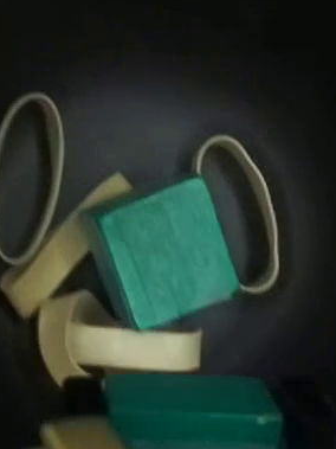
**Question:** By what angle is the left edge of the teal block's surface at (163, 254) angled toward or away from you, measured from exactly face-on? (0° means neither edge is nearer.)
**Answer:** Toward me by 17 degrees.

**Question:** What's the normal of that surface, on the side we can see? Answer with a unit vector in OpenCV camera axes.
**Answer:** [0.29, 0.06, -0.95]

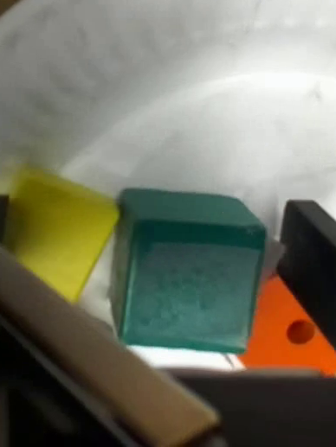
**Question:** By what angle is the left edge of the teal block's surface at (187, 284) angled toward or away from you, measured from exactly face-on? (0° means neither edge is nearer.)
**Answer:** Toward me by 14 degrees.

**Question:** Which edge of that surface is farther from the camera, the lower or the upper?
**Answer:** The lower edge.

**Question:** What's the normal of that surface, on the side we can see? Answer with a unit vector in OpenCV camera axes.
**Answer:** [0.20, 0.30, -0.93]

